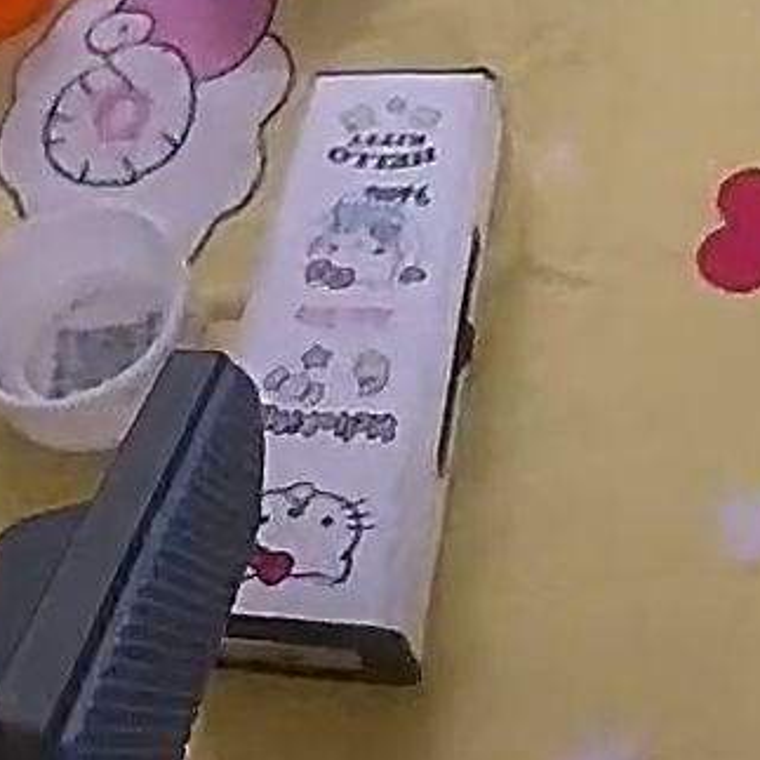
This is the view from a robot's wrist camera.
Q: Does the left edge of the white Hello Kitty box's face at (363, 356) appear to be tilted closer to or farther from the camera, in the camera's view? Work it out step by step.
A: Normal (right, down, forward): x=-0.21, y=-0.56, z=-0.80
Result: farther from the camera
